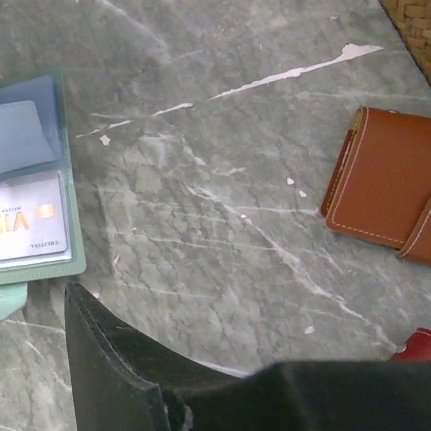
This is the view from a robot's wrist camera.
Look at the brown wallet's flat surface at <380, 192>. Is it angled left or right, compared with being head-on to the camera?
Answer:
Right.
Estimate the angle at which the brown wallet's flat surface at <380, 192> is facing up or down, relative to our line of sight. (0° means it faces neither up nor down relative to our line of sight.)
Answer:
Up by 11°.
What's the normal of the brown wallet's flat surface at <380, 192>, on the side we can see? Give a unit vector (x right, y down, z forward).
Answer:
[0.13, -0.14, -0.98]
